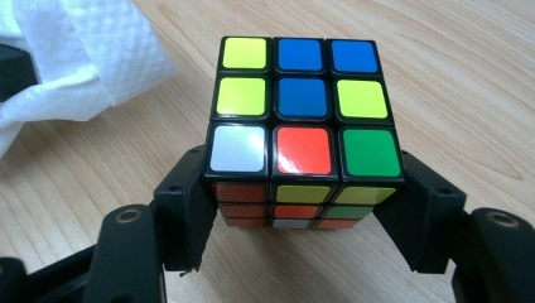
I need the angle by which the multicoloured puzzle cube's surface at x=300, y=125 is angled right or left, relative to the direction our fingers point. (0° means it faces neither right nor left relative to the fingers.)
right by 4°
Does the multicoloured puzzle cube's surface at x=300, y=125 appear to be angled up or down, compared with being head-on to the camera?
up
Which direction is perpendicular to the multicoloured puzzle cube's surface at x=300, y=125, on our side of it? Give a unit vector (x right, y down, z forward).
x=0.06, y=-0.43, z=-0.90
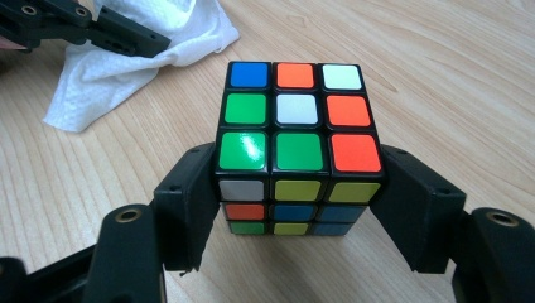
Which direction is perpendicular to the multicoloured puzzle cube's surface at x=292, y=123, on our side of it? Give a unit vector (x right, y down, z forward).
x=0.02, y=-0.52, z=-0.85
